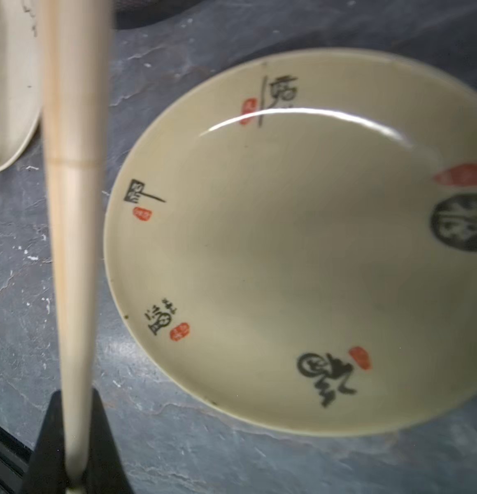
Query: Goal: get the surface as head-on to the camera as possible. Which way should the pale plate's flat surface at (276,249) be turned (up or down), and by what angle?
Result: turn it up by 6 degrees
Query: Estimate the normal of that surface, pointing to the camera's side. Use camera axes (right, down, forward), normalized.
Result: (-0.18, 0.10, -0.98)
